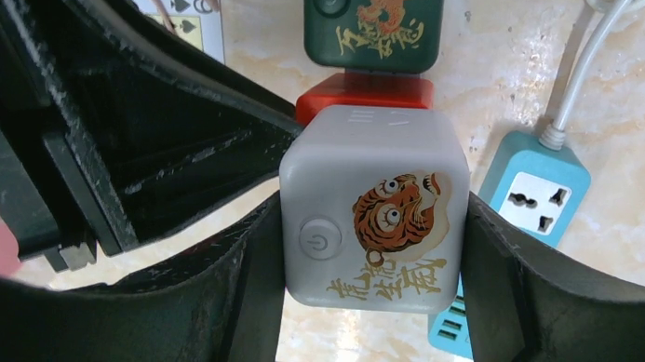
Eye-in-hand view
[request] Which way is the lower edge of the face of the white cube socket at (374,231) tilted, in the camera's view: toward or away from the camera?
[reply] Away.
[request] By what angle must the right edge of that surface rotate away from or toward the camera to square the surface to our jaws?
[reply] Turn it away from the camera by 1°.
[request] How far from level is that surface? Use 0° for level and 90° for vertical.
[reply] 8°.
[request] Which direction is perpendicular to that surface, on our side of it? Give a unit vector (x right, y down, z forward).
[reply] [-0.16, 0.34, -0.93]
